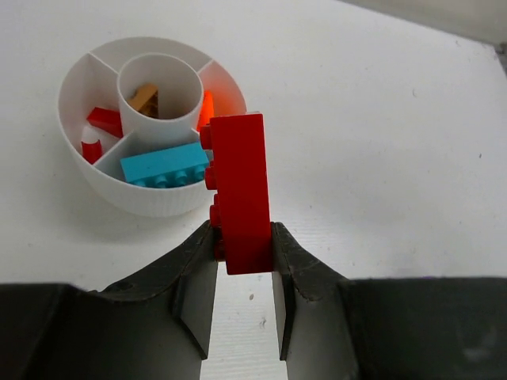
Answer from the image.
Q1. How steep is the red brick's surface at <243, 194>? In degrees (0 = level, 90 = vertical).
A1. 40°

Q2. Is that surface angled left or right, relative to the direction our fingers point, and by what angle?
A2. 3° right

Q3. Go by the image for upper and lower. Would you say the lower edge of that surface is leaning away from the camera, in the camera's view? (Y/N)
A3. Y

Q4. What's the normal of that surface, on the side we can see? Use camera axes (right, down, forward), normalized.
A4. (0.03, 0.26, -0.97)

